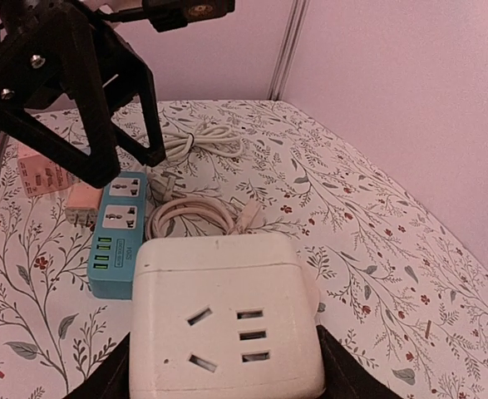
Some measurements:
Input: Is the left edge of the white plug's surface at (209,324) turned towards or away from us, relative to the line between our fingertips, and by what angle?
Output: Towards us by 4°.
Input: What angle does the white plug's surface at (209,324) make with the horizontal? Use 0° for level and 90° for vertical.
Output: 11°.
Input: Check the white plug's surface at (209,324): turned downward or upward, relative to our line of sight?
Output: Upward.
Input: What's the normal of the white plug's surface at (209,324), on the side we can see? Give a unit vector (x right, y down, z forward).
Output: (0.10, -0.68, -0.73)
